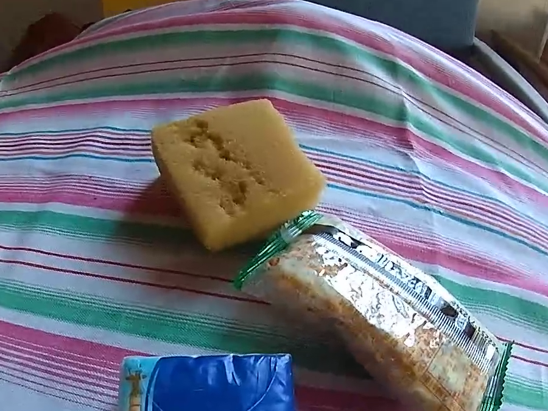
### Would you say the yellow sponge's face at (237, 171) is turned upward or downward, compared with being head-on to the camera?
Up

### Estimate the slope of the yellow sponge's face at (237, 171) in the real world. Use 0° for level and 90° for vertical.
12°

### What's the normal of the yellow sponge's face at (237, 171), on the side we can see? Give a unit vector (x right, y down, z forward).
(0.07, -0.58, -0.81)

